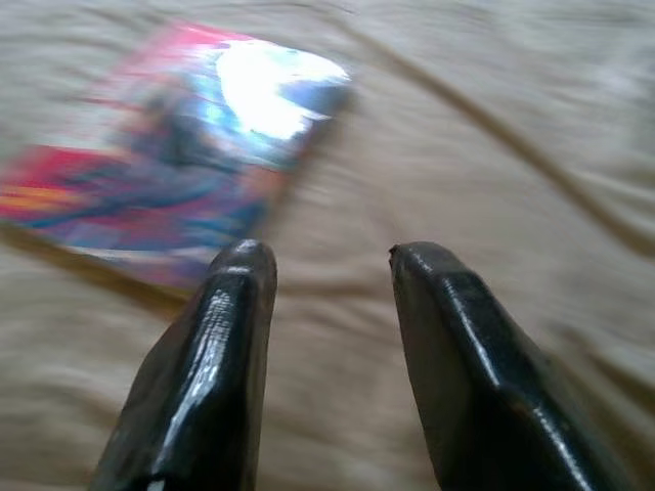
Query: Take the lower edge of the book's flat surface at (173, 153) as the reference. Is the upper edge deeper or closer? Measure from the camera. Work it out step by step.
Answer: Normal (right, down, forward): [-0.08, -0.49, -0.87]
Result: deeper
